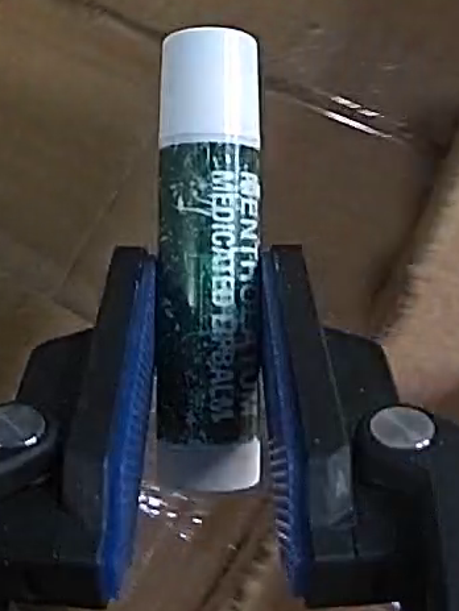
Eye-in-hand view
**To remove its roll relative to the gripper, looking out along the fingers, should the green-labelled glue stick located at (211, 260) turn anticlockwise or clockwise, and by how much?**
Turn it 1° anticlockwise

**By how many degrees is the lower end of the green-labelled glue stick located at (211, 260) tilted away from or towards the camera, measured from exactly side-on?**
7° towards

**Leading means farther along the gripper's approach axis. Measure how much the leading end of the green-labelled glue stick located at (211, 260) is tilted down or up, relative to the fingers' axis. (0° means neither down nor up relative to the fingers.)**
55° up

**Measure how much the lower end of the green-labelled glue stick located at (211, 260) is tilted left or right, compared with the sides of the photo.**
1° left

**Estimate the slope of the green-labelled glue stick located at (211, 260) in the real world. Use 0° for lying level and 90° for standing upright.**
8°

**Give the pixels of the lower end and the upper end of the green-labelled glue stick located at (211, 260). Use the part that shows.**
(206, 492) and (216, 27)

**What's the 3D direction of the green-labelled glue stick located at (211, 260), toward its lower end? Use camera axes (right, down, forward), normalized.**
x=-0.01, y=1.00, z=-0.06

